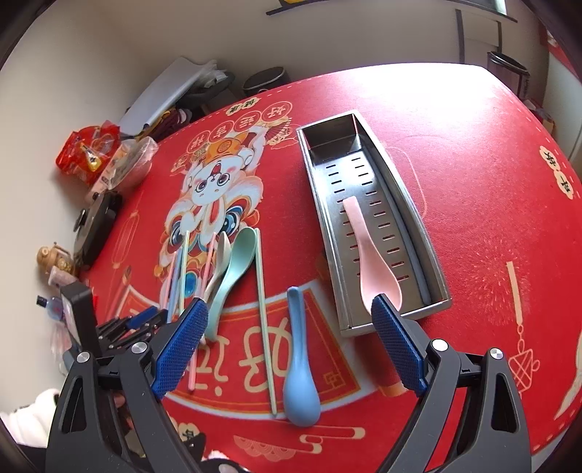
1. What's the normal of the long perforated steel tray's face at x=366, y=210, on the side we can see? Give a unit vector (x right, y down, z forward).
[-0.34, -0.46, -0.82]
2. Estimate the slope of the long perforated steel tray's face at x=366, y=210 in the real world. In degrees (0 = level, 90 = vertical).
1°
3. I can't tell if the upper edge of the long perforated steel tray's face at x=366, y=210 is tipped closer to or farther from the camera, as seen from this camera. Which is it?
farther from the camera
